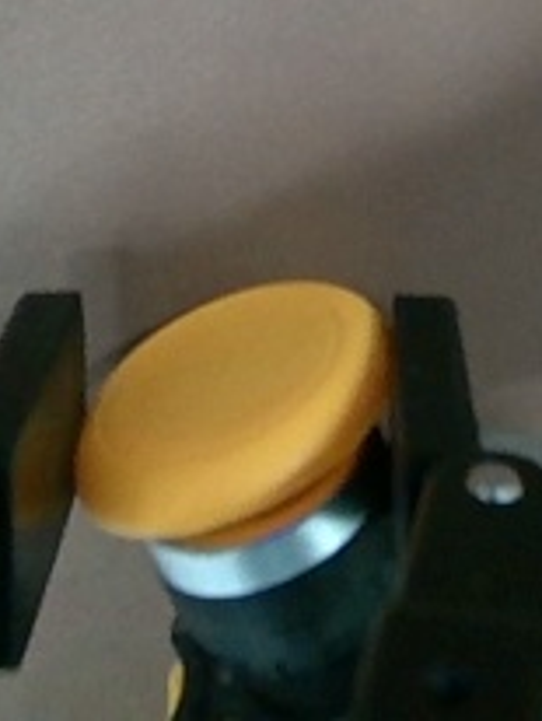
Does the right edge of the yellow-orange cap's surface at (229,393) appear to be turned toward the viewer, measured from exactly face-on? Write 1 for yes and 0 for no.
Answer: 1
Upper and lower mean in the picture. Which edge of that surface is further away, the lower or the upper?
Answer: upper
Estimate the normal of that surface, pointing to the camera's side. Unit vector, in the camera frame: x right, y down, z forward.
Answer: [-0.41, -0.75, -0.53]
